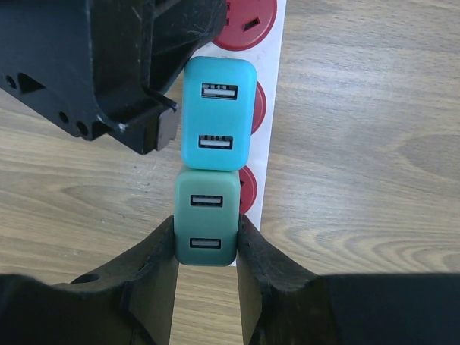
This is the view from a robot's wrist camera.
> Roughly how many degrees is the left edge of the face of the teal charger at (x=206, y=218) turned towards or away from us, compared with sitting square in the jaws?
0 degrees
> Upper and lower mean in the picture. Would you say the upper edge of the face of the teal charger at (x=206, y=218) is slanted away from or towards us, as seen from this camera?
towards
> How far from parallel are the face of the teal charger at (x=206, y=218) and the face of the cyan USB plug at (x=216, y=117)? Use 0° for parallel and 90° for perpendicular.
3 degrees
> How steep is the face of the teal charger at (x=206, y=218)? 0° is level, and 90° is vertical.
7 degrees
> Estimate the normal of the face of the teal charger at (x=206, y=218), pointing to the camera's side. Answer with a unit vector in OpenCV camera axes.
x=0.04, y=0.19, z=-0.98
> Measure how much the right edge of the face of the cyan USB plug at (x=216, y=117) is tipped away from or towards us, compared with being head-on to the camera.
away by 2 degrees
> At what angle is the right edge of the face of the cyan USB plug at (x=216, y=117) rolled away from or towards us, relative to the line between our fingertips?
away by 3 degrees
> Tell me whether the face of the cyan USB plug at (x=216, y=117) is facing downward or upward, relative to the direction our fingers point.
up
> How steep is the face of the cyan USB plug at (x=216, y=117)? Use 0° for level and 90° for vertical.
8 degrees
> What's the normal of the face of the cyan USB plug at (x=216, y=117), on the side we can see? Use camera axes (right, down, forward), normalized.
x=0.08, y=0.22, z=-0.97
